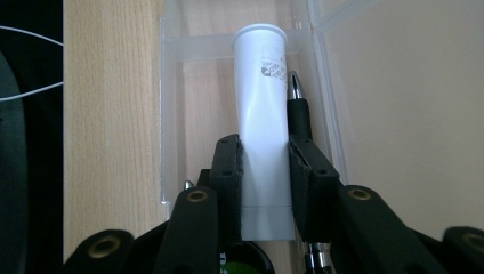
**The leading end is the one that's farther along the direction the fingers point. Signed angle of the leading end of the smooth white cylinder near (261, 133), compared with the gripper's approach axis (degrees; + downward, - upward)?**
-68

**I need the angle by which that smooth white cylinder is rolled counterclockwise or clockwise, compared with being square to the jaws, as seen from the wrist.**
2 degrees CCW.

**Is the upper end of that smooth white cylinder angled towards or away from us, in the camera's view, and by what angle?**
7 degrees away.

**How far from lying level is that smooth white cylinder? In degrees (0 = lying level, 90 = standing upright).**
7 degrees.

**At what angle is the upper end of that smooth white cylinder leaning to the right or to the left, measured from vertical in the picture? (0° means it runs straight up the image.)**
2 degrees left.

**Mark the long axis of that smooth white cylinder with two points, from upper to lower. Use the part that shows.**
(257, 24) and (265, 240)

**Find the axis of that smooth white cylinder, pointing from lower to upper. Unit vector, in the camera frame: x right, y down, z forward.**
x=-0.03, y=-1.00, z=0.09

